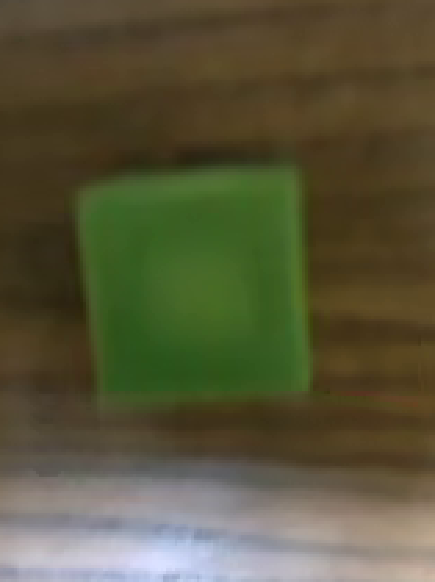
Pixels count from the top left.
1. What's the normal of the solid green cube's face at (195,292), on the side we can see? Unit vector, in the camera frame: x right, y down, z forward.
[-0.05, 0.18, -0.98]
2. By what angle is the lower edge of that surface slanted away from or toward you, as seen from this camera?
Away by 10°
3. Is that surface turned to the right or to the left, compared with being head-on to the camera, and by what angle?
Left by 4°
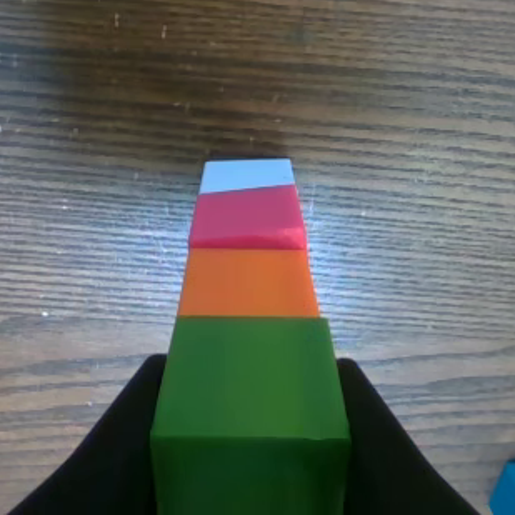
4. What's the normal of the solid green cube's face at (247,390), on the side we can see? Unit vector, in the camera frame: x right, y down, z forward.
[0.01, -0.84, -0.54]
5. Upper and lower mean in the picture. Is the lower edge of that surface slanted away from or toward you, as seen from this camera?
Toward
